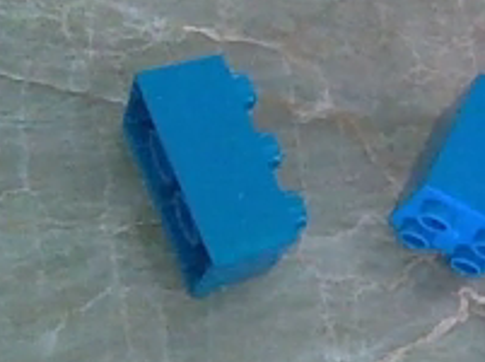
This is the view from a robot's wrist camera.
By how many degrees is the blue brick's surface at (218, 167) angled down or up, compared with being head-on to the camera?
19° up

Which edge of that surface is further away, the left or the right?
right

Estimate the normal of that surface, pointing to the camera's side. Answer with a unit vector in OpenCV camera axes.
x=0.16, y=-0.31, z=-0.94

